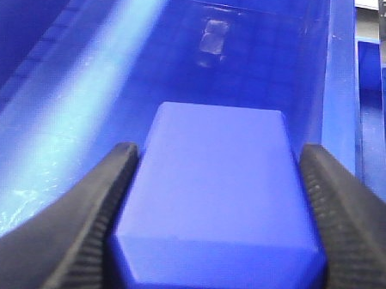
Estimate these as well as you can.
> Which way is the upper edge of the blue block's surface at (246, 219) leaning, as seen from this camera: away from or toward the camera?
Away
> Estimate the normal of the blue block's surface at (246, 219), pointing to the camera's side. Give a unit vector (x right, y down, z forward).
[-0.02, -0.83, -0.55]
